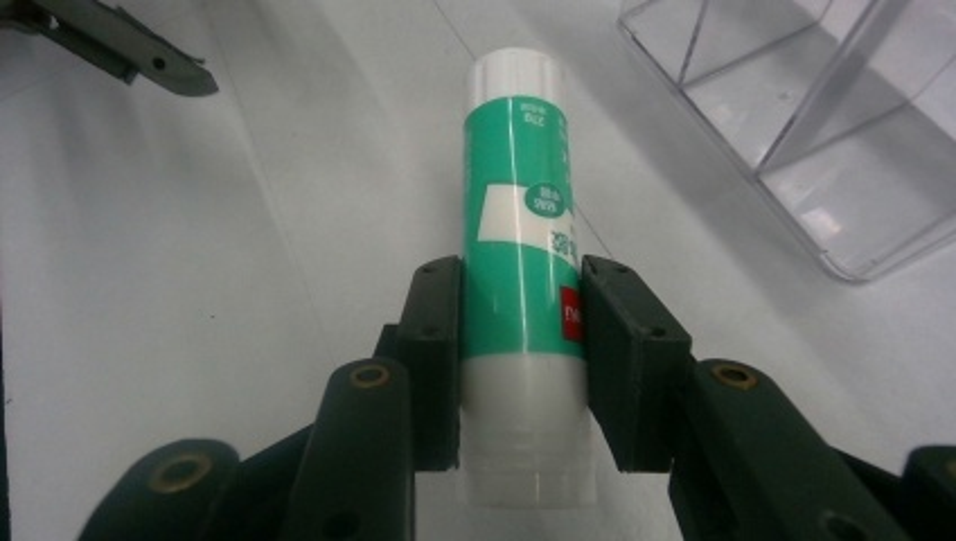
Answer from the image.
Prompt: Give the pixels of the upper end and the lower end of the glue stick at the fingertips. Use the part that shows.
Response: (516, 49) and (526, 506)

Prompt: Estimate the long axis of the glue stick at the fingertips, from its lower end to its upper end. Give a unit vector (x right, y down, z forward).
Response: (0.01, -0.94, 0.35)

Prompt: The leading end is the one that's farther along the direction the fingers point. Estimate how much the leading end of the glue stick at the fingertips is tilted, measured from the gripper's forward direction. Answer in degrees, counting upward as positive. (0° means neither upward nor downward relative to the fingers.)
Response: 51

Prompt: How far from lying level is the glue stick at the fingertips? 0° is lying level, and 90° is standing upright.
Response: 1 degree

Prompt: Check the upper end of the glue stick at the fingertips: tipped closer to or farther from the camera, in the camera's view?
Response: farther

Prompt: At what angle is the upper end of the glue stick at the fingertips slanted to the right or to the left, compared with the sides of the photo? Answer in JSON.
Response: {"direction": "left", "degrees": 1}

